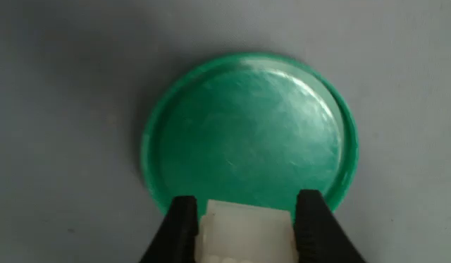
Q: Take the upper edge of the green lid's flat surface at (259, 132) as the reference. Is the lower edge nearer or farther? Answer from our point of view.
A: Farther.
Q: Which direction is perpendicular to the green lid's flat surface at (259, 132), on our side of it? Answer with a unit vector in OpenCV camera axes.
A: [0.02, 0.33, -0.94]
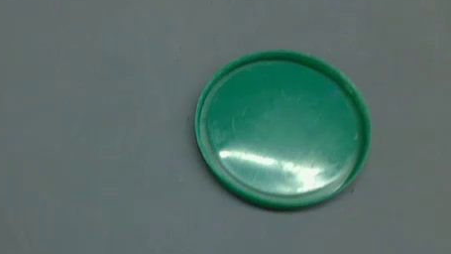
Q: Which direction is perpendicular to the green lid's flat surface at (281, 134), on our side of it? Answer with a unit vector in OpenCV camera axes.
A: [0.03, -0.47, -0.88]
